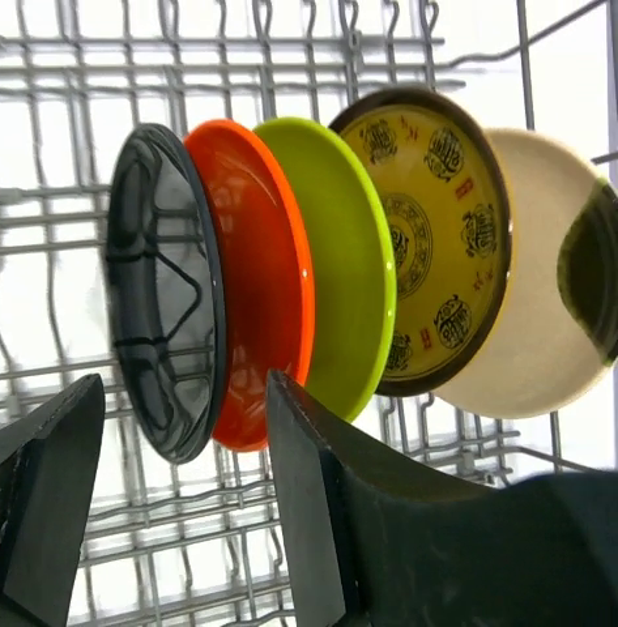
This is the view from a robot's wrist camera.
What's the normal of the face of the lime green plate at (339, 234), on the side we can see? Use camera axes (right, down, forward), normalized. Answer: [-0.72, 0.03, -0.69]
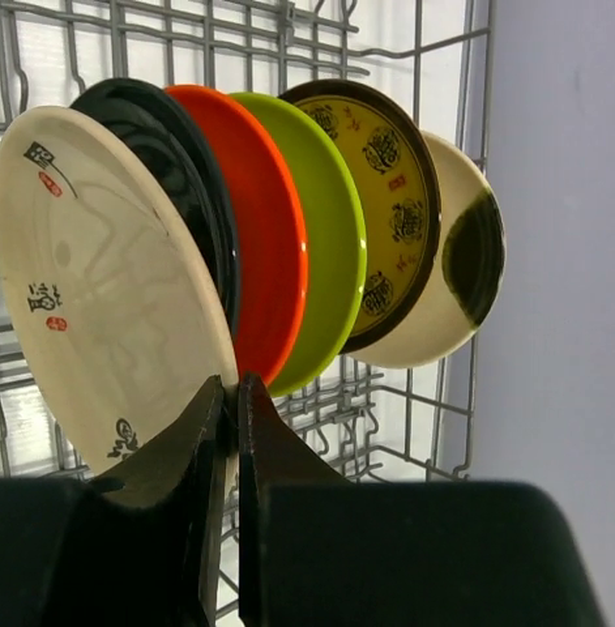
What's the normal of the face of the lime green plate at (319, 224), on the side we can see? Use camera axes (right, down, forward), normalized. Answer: [-0.55, 0.12, -0.83]
